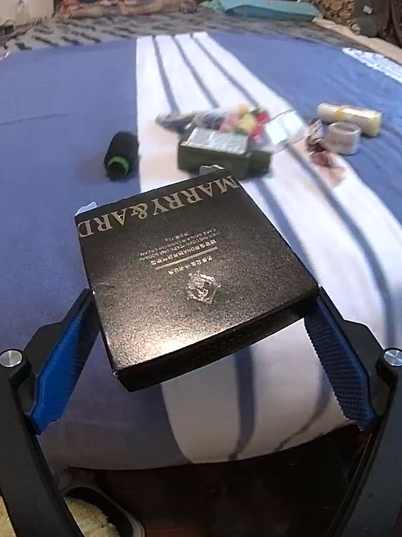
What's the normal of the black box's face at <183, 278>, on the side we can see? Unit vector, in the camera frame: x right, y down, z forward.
x=-0.03, y=-0.54, z=-0.84
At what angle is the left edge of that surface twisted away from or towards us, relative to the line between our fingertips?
2 deg away
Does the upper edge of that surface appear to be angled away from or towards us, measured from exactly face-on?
Away
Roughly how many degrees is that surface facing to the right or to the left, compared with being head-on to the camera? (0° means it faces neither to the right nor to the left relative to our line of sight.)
5 deg left
